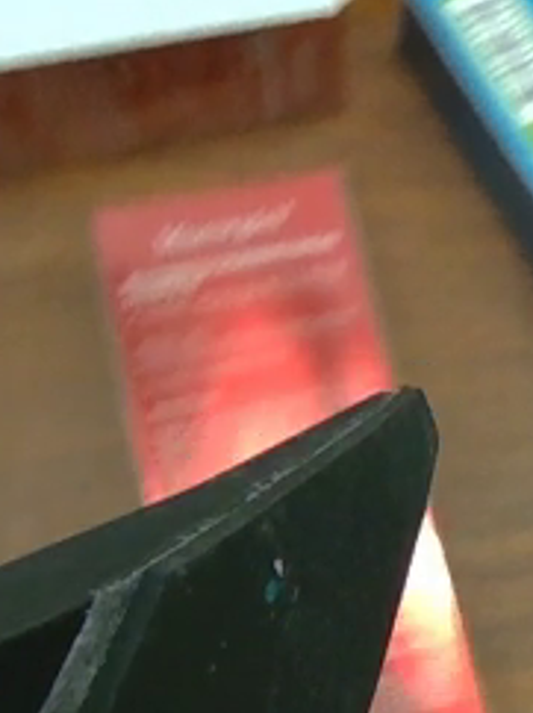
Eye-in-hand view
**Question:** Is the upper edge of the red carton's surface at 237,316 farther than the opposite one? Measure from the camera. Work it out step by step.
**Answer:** Normal (right, down, forward): [-0.07, -0.29, -0.95]
Result: yes

